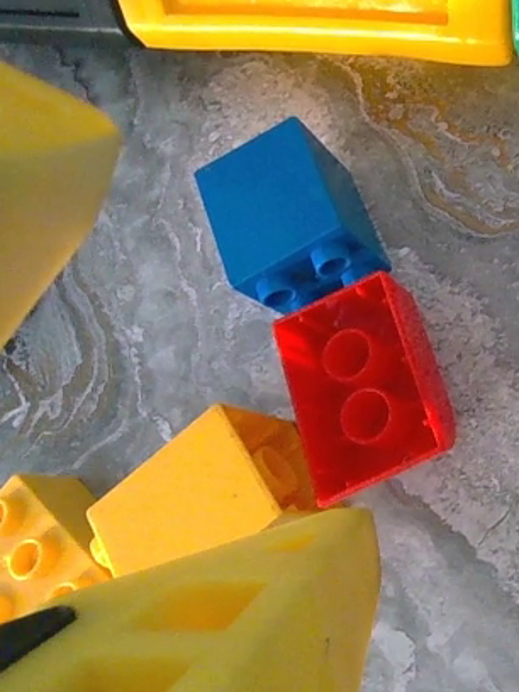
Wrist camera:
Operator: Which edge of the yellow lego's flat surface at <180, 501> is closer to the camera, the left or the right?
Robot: The right edge
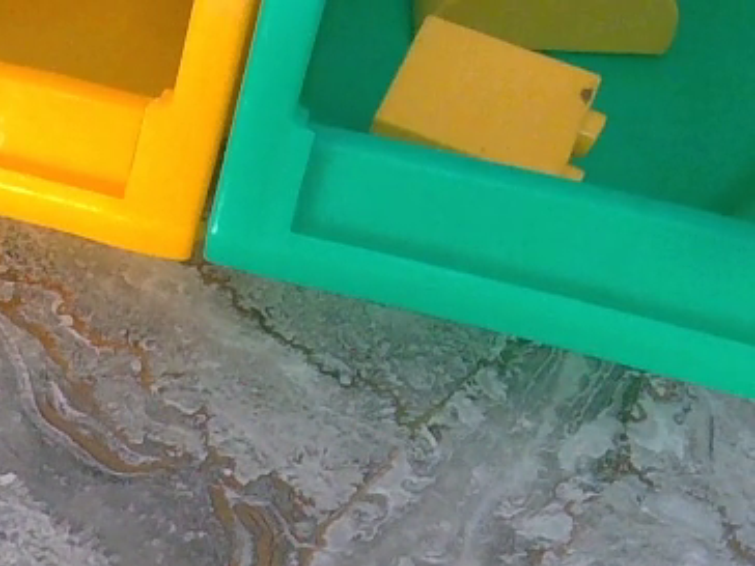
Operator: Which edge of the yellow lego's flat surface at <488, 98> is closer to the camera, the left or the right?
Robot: The left edge
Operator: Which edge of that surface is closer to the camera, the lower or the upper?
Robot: The lower edge
